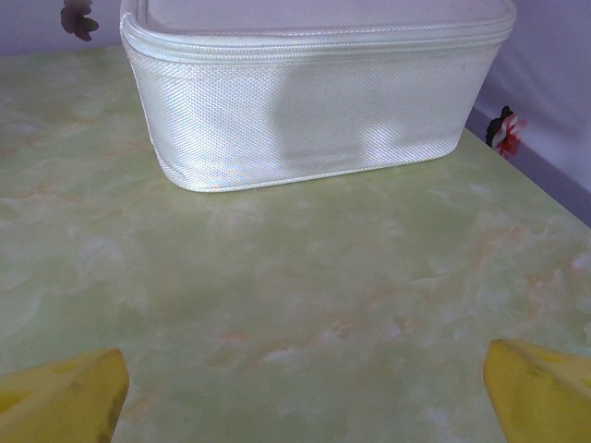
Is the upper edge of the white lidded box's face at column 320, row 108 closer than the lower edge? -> yes
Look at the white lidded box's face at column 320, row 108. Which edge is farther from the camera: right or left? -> right
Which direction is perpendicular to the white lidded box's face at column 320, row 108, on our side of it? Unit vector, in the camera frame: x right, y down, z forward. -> x=0.27, y=0.71, z=-0.65
